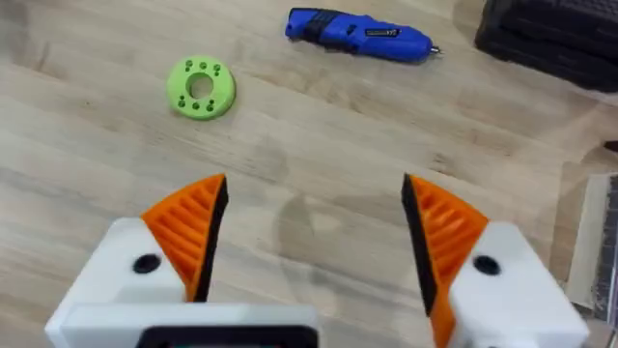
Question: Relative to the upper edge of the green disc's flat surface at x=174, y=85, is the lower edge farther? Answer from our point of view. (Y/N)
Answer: N

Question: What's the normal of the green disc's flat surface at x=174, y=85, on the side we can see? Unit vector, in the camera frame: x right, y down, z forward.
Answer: [0.03, -0.09, -1.00]

